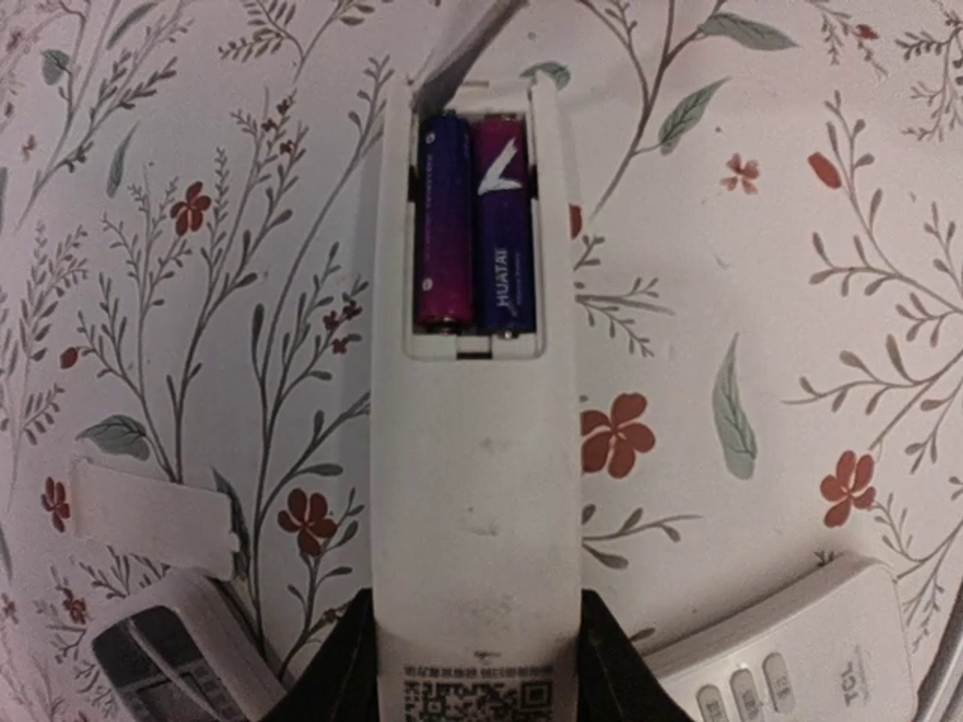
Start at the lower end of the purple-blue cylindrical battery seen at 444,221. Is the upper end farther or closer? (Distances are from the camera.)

farther

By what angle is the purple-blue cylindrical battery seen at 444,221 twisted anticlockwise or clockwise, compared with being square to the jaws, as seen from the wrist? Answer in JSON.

{"direction": "none", "degrees": 0}

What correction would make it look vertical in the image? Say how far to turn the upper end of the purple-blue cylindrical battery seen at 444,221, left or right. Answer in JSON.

{"turn": "left", "degrees": 1}

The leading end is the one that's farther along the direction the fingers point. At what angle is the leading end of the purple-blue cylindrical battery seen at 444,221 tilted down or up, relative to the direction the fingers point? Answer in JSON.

{"direction": "up", "degrees": 54}

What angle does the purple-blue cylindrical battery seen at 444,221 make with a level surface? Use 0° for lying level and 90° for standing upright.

7 degrees

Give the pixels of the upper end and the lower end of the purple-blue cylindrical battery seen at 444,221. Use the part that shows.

446,113 and 442,330

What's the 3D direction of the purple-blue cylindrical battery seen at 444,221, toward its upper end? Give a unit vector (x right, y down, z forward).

[-0.01, -0.99, 0.17]

